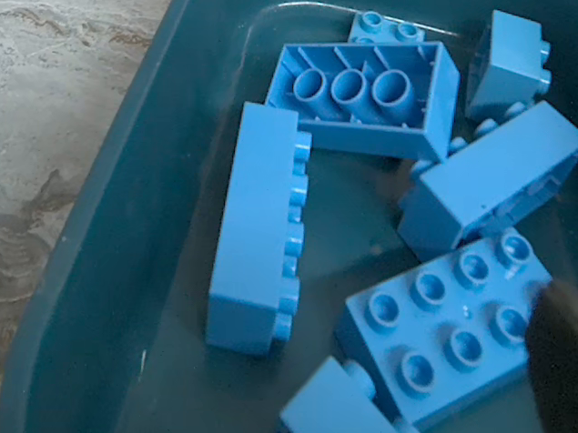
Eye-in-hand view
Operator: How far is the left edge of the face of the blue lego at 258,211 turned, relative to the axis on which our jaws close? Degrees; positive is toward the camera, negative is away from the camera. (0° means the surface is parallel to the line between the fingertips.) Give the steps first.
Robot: Normal (right, down, forward): [0.12, -0.49, -0.87]
Line between the fingertips: [0.99, -0.02, 0.11]
Result: 2
